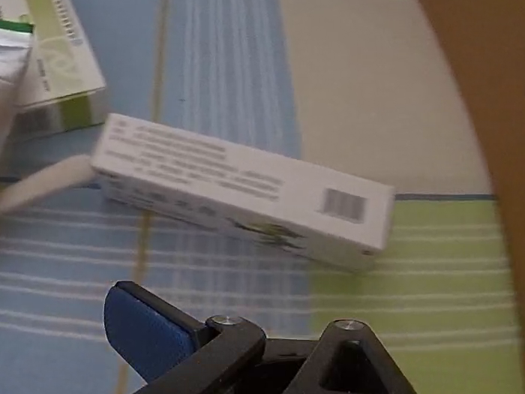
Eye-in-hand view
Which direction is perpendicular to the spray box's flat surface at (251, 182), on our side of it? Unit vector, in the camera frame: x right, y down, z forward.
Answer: (0.11, -0.40, -0.91)
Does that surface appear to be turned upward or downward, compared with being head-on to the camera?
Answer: Upward
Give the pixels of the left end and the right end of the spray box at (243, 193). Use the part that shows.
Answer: (95, 147) and (387, 241)
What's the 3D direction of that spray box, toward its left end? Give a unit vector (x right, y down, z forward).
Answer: (-0.96, -0.29, 0.00)
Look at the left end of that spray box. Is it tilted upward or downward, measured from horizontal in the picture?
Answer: Upward
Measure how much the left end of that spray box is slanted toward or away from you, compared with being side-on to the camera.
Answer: Away from me by 2°
